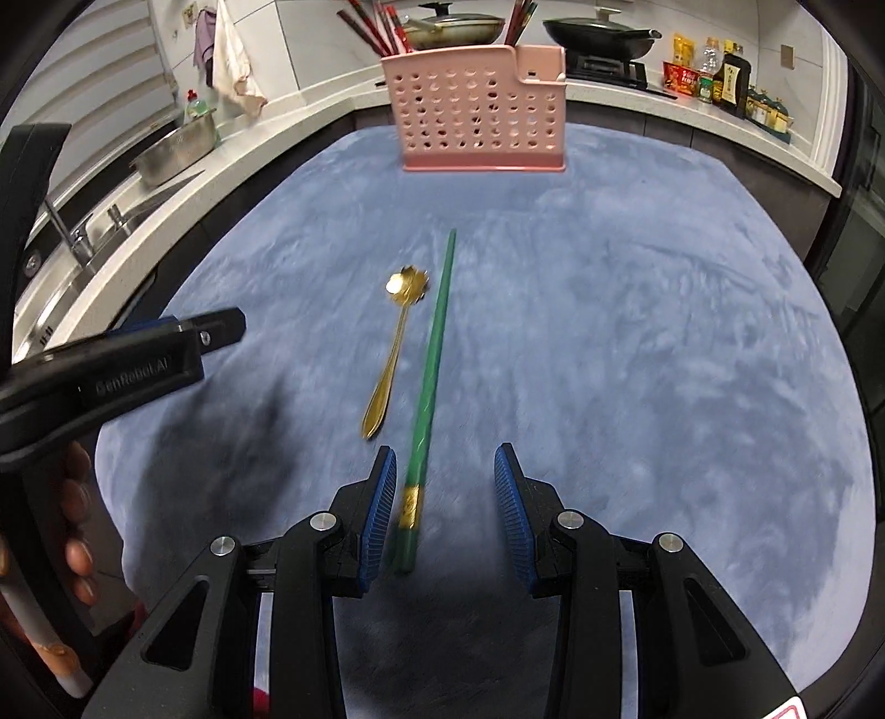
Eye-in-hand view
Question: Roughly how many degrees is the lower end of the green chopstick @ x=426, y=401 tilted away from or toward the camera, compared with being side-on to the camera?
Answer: Toward by 39 deg.

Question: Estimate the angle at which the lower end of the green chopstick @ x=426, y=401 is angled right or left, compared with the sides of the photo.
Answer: Left by 8 deg.

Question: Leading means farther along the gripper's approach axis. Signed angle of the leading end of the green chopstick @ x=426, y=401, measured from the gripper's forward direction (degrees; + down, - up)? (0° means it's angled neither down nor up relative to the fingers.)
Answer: -41

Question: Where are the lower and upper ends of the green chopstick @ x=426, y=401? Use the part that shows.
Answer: x=402, y=573 and x=453, y=229

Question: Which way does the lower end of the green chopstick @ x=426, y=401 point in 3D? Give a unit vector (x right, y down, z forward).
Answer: x=-0.11, y=0.80, z=-0.59

